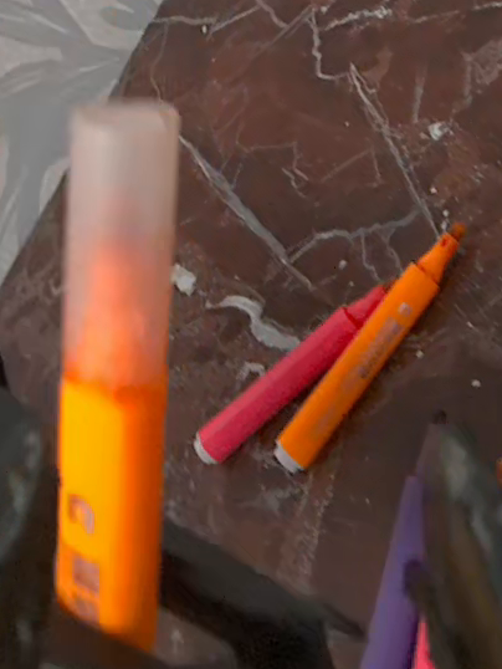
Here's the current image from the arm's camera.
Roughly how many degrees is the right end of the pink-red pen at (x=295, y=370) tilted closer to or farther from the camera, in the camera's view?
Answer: closer by 23°
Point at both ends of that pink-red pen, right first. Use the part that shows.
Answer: (x=386, y=288) and (x=199, y=457)
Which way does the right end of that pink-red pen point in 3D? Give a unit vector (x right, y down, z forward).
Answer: [0.71, -0.58, -0.39]
